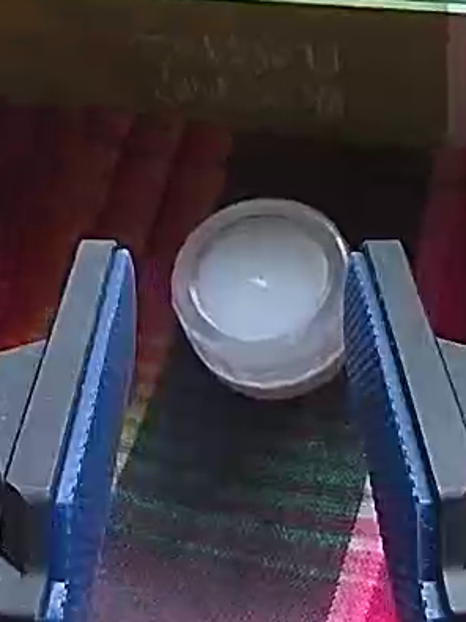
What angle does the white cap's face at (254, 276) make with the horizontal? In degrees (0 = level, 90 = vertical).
3°.
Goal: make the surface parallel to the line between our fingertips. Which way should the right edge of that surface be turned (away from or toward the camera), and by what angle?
Turn it away from the camera by 12°.
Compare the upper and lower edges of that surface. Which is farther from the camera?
The upper edge.
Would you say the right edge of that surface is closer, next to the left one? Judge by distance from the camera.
Yes.
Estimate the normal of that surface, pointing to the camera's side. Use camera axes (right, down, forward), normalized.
x=-0.20, y=-0.38, z=-0.90
